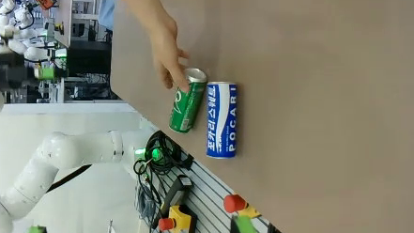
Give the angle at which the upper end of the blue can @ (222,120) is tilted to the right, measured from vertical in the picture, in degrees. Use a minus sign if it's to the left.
1

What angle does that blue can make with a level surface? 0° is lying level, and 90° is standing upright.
1 degree.

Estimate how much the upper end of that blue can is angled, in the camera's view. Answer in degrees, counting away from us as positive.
-4

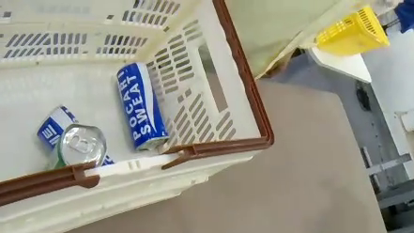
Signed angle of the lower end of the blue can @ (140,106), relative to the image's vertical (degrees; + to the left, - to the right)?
-17

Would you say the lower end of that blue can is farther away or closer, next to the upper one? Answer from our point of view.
Closer.

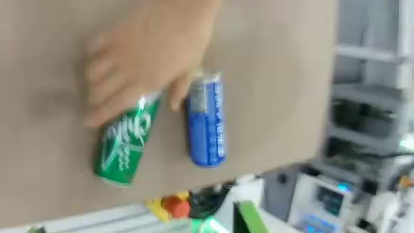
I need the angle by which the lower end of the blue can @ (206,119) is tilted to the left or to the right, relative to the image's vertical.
Right by 3 degrees.

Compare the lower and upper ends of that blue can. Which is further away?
Lower.

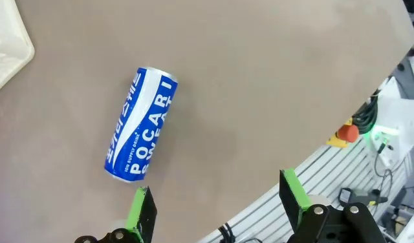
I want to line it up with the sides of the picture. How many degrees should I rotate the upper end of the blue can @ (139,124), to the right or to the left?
Turn it left by 19 degrees.

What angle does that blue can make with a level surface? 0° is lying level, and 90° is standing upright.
1 degree.

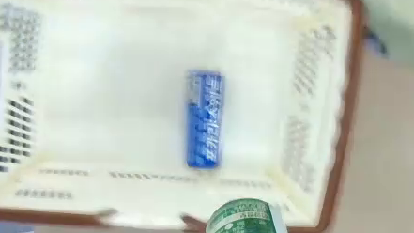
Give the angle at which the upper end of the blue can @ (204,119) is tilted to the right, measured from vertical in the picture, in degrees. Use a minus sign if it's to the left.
3

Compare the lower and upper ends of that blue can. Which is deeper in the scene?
Lower.

